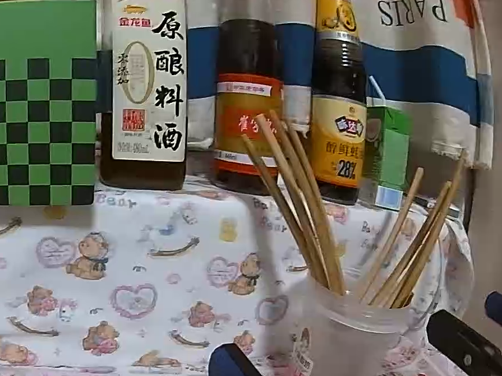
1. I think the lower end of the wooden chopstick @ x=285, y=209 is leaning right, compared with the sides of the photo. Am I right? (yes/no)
yes
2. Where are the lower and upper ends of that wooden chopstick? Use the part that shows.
x=321, y=287 and x=241, y=135
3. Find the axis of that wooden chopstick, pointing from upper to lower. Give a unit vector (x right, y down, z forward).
(0.51, 0.86, 0.02)
